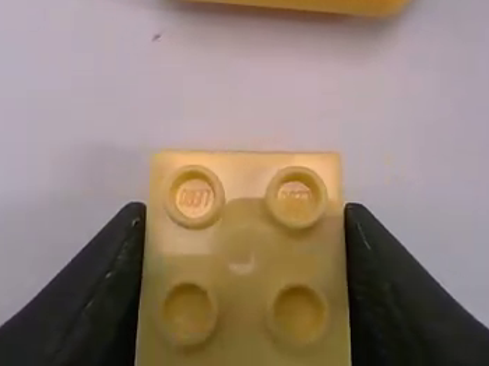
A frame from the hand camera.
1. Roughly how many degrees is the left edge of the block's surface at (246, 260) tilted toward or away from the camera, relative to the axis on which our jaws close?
away by 2°
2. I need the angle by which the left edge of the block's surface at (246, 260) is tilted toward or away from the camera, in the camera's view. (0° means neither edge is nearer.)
away by 1°
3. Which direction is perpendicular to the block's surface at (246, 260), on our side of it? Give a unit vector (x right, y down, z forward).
x=-0.03, y=-0.10, z=-0.99
